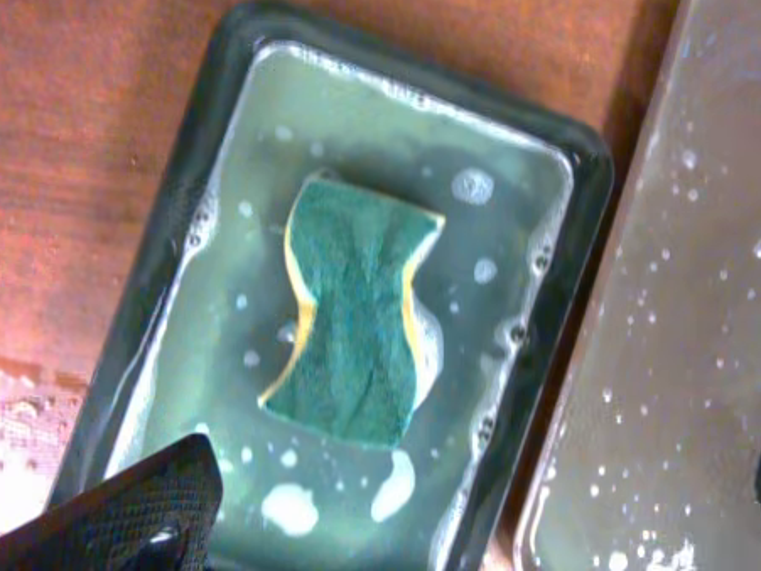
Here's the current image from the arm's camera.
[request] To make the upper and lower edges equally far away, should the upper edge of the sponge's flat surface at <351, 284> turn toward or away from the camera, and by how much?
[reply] Turn it 3° away from the camera.
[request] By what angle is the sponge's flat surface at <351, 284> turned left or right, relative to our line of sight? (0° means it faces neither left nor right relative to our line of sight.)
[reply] 5° left.
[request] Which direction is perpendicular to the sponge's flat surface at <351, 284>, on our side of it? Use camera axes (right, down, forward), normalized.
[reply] x=-0.03, y=0.05, z=-1.00
